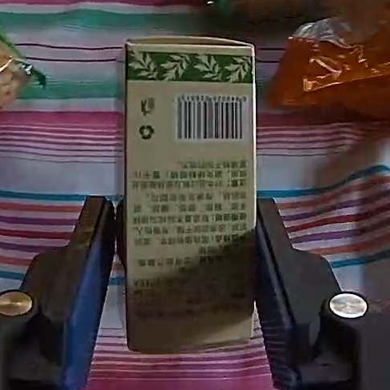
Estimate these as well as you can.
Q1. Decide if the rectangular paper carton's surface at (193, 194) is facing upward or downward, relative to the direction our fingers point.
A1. up

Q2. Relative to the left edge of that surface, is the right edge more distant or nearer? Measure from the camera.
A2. more distant

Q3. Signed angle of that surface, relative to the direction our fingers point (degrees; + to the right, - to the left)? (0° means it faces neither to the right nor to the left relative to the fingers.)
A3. 9

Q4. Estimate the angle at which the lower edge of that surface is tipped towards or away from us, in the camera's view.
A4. away by 2°

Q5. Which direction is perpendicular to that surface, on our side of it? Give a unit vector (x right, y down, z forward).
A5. x=0.17, y=0.03, z=-0.98

